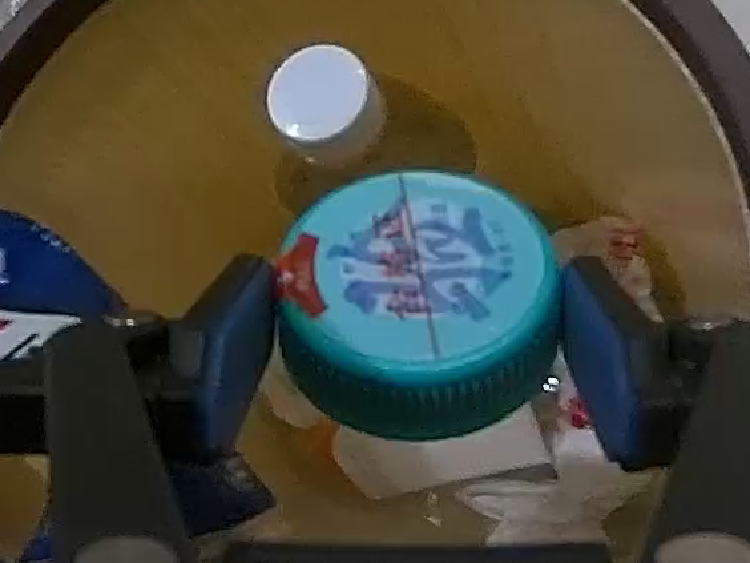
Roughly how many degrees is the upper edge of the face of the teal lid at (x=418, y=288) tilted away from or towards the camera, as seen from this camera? 36 degrees away
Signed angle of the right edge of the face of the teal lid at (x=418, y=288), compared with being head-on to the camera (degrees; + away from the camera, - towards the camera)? -4
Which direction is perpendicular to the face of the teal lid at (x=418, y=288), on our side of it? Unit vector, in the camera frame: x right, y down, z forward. x=-0.08, y=-0.59, z=-0.80
